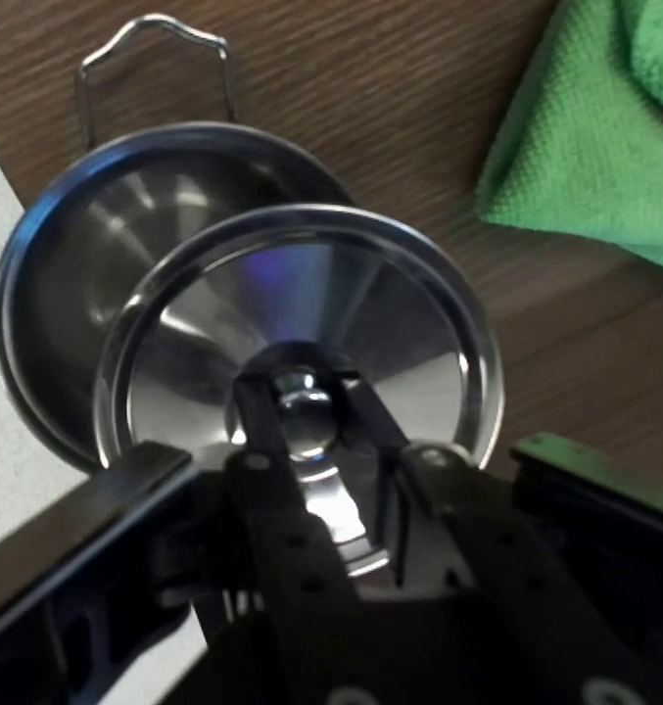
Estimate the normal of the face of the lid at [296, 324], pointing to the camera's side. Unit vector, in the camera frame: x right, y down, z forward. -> (0.29, 0.31, -0.91)
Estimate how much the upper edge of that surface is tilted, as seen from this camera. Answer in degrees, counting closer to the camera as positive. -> 16
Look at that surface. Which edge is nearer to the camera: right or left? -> Left
